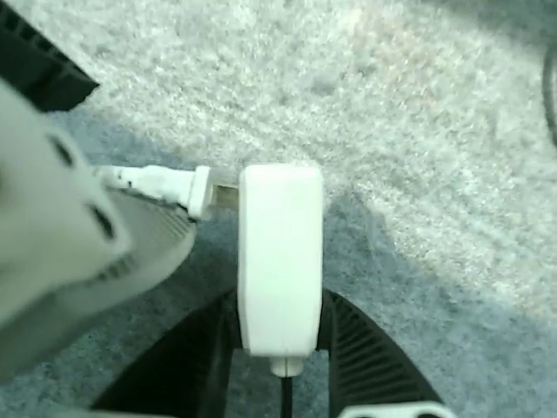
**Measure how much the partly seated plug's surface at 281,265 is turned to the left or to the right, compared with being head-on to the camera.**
Right by 1°.

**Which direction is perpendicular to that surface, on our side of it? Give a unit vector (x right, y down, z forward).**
[0.01, -0.03, -1.00]

